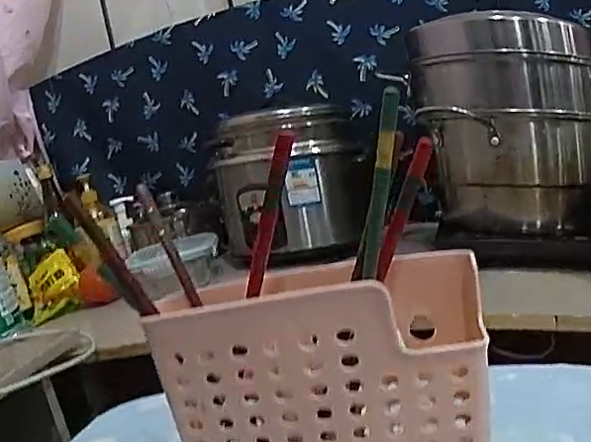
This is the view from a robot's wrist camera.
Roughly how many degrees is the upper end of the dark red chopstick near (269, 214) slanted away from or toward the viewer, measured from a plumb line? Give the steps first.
Ends: upper (287, 130); lower (252, 298)
Axis, lower to upper (right, down, forward): [0.20, -0.93, -0.31]
Up: [-0.19, -0.98, -0.09]
Result: toward by 15 deg

